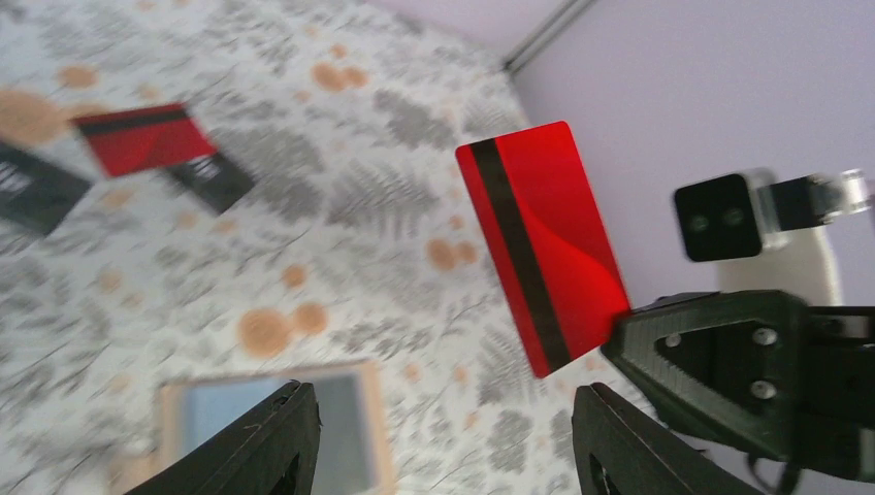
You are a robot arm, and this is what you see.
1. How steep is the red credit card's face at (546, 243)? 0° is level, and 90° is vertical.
29°.
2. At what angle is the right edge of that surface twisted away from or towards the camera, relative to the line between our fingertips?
19° away.
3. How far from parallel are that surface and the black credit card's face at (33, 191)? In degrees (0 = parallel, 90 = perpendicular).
29°.
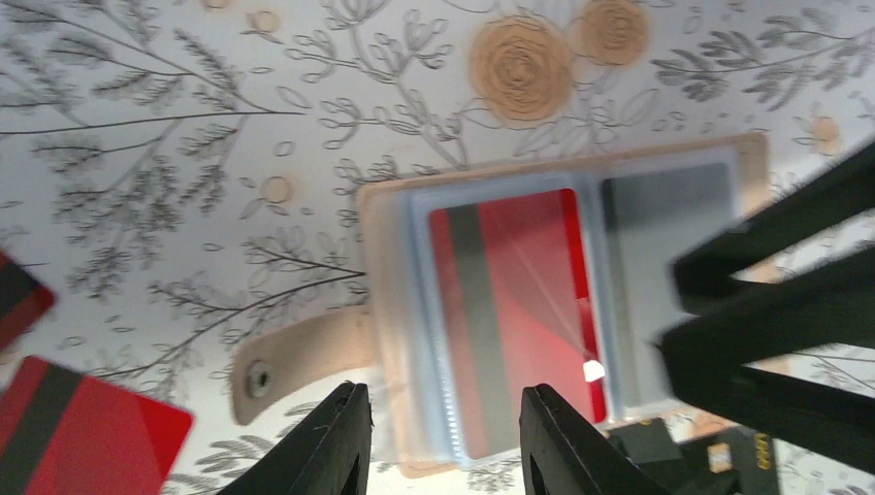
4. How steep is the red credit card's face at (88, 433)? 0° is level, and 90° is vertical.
0°.
